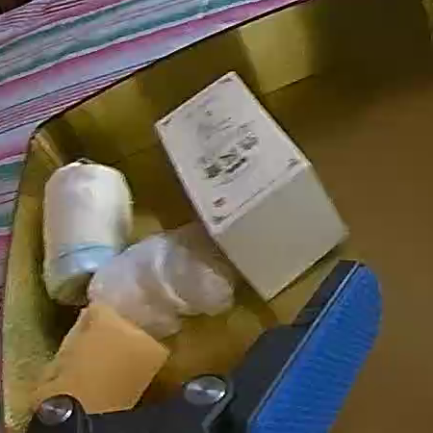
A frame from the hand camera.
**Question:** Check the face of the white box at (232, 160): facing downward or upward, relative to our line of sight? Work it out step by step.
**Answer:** Normal (right, down, forward): x=-0.49, y=-0.57, z=-0.66
Result: Upward

